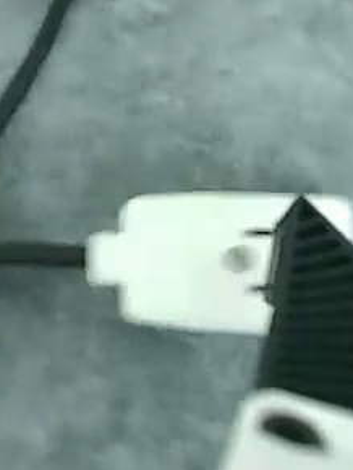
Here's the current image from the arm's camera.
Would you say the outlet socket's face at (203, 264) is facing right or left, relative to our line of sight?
right
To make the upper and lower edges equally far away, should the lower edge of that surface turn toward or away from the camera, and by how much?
turn it away from the camera by 12 deg
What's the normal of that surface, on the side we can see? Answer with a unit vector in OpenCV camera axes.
(0.12, -0.25, -0.96)
